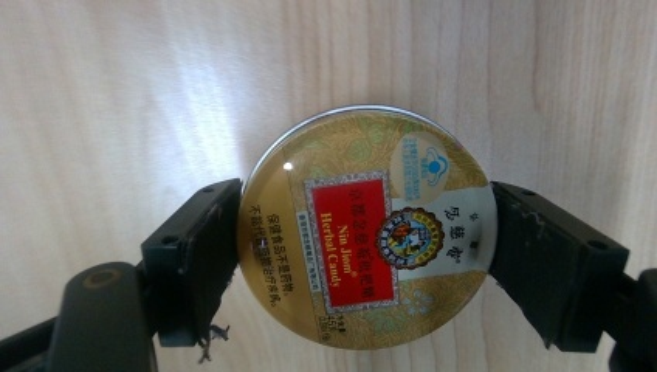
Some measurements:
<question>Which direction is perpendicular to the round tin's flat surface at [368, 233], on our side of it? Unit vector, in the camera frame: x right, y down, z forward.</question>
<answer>x=0.02, y=0.26, z=-0.96</answer>
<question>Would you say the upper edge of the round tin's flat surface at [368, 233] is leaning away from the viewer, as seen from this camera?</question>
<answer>Nope.</answer>
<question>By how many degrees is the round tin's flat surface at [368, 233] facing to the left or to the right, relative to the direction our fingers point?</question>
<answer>Right by 1°.</answer>
